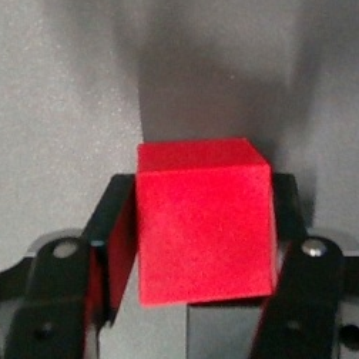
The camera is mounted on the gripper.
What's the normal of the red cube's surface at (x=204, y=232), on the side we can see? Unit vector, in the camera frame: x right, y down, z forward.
[0.03, 0.25, -0.97]
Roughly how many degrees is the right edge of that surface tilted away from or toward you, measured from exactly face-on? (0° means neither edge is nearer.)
Away from me by 5°.
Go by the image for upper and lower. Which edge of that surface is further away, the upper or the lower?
The lower edge.
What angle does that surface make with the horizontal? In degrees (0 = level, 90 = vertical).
17°.
